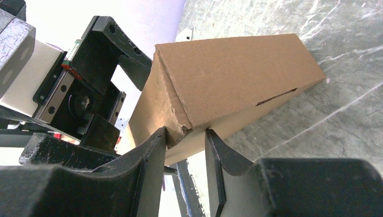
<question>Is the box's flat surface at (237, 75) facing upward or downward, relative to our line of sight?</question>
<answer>up</answer>
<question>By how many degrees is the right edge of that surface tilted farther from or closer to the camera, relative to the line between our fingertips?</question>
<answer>farther by 22 degrees</answer>
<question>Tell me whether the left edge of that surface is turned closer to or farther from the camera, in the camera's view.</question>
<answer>closer</answer>
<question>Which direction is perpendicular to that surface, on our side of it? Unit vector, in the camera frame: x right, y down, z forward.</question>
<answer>(0.35, -0.42, -0.84)</answer>
